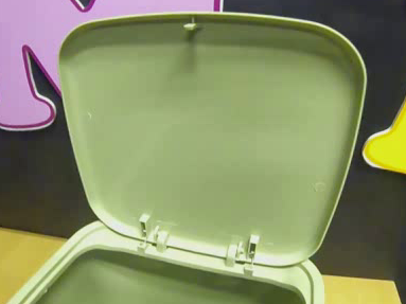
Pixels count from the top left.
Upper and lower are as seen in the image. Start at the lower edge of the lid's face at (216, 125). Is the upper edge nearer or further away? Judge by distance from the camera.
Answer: Nearer.
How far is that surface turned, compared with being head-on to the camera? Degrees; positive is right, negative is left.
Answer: -15
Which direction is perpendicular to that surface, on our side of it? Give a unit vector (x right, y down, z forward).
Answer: (-0.27, 0.41, -0.87)
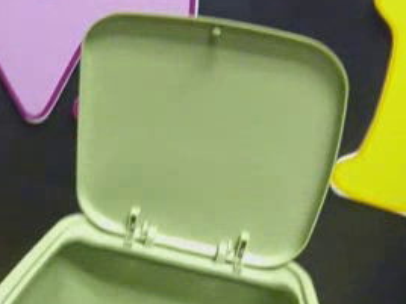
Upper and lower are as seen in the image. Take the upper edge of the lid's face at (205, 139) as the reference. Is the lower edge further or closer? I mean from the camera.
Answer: Further.
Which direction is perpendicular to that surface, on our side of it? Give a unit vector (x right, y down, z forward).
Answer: (-0.07, 0.26, -0.96)
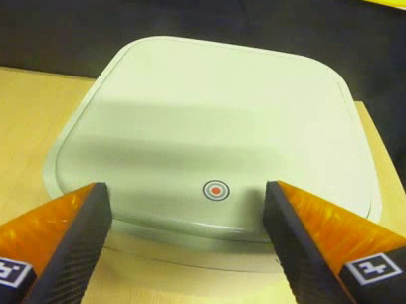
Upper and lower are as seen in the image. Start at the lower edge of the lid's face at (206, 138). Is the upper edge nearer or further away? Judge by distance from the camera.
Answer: Further away.
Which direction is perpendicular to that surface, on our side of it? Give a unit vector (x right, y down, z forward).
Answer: (0.08, -0.58, -0.81)
